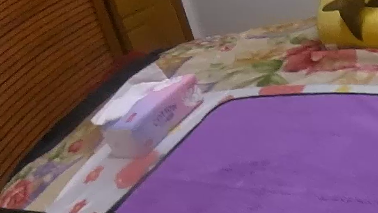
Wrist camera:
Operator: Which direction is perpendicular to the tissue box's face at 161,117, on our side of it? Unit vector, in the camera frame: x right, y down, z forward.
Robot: [0.71, -0.01, -0.70]
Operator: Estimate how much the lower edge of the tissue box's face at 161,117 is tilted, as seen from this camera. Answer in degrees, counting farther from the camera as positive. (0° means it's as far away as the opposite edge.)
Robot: -1
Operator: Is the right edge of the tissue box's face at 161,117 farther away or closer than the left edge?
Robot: Farther away
